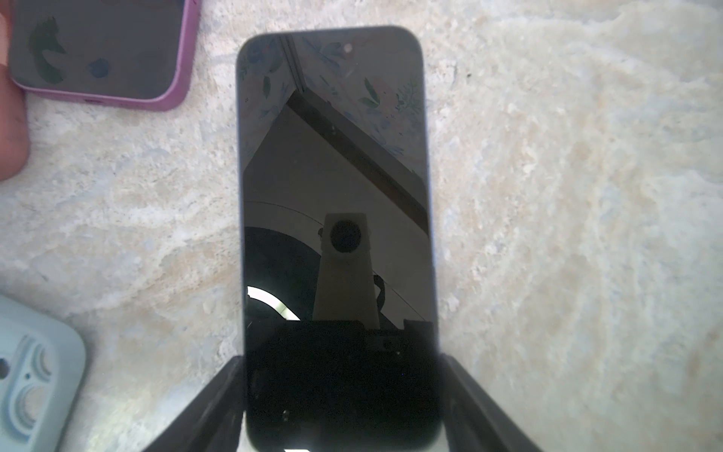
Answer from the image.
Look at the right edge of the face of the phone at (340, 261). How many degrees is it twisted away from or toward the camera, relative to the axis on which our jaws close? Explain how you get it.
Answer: Normal (right, down, forward): x=0.05, y=-0.08, z=-1.00
Line between the fingertips: x=1.00, y=0.00, z=0.08
Result: toward by 2°
